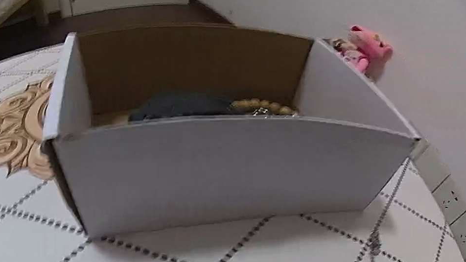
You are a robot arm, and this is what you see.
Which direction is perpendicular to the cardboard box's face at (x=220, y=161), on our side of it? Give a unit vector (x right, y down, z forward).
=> [0.30, 0.63, -0.71]
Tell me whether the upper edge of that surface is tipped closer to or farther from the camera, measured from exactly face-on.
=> Closer.
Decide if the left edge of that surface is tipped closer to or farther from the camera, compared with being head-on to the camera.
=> Closer.
